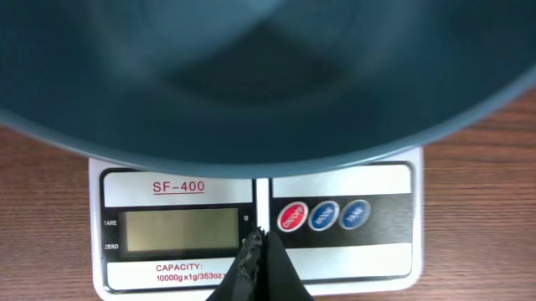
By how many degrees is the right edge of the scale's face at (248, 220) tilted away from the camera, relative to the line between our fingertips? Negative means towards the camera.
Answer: 4
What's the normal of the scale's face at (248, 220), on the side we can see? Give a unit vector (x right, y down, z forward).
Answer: [0.06, 0.01, -1.00]
